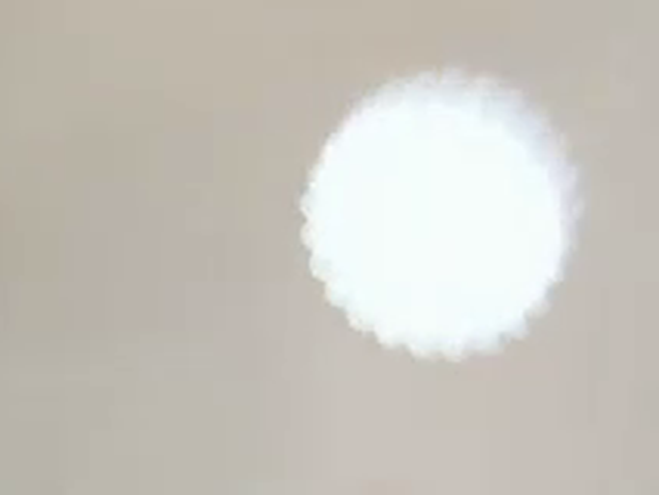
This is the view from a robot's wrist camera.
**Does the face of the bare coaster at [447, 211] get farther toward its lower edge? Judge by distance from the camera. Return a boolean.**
false

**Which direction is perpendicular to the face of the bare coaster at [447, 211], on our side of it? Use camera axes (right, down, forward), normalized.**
x=-0.13, y=-0.41, z=-0.90

